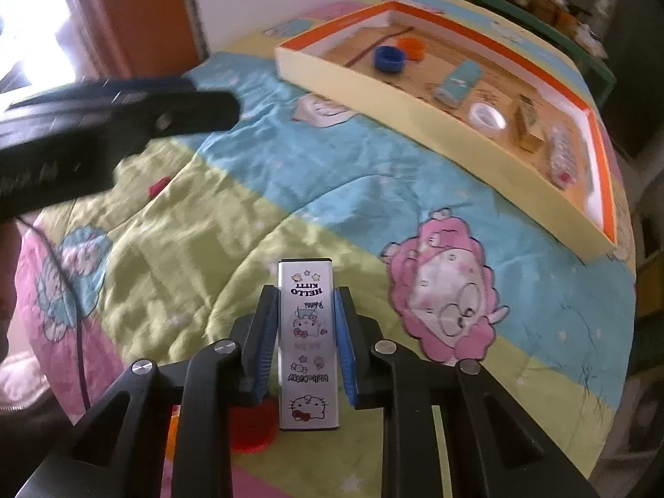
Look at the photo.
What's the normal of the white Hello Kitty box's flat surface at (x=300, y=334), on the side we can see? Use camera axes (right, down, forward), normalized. [0.00, -0.32, -0.95]
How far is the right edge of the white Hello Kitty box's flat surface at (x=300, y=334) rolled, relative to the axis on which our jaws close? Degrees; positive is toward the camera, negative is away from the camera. 5
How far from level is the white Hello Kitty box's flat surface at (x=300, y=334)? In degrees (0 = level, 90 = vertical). 5 degrees
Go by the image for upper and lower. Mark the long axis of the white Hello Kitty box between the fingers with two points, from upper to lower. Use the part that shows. (x=305, y=258) and (x=310, y=431)
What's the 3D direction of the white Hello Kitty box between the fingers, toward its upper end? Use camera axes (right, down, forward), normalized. [-0.06, -0.95, 0.32]
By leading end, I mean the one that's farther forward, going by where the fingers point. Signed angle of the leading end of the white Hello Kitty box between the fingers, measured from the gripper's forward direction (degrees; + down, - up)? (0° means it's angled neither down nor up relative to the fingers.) -51
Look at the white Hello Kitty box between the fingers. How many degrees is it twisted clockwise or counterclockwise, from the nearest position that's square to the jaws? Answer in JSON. {"direction": "counterclockwise", "degrees": 2}
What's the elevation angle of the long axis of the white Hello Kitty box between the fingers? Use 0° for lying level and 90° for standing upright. 4 degrees
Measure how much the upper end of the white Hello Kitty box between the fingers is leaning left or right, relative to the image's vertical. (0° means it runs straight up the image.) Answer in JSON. {"direction": "left", "degrees": 2}
